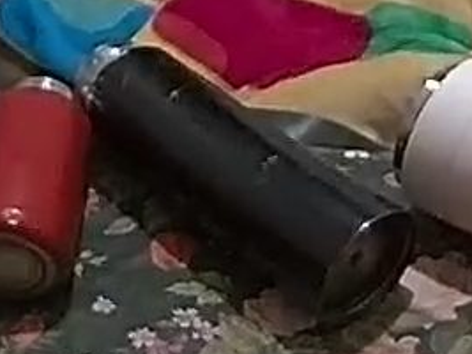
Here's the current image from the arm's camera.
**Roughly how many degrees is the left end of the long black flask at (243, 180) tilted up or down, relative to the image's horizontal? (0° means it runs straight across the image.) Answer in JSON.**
{"direction": "up", "degrees": 37}

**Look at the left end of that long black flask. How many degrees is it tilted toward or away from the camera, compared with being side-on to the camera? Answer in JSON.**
{"direction": "away", "degrees": 36}

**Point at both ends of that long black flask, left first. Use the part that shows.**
(96, 66) and (394, 287)

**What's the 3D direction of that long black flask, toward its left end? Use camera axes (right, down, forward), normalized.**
x=-0.64, y=-0.50, z=0.58

